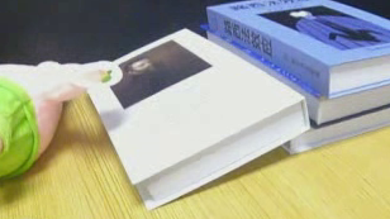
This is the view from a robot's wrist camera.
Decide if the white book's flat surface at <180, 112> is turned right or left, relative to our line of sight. Left
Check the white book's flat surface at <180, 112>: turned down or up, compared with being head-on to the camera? Up
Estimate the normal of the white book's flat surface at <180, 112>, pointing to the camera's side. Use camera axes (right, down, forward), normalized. (-0.31, -0.78, -0.55)
